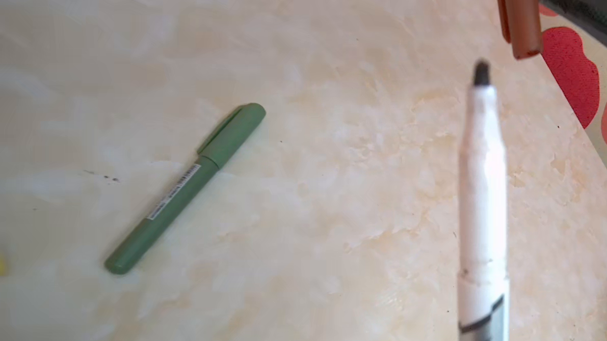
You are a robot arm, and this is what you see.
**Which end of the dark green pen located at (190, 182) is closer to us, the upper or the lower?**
Lower.

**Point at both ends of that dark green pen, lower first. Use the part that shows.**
(113, 273) and (257, 103)

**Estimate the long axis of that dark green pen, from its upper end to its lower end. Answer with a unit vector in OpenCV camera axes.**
[-0.46, 0.70, -0.55]

